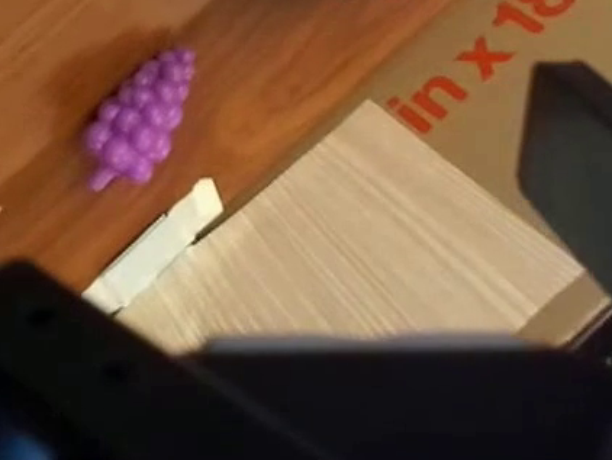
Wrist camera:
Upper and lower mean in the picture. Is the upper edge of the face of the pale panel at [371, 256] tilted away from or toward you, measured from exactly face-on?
Away
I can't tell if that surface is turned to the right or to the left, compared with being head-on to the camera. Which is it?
Left
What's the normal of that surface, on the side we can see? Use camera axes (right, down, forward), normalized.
[-0.46, -0.53, -0.71]
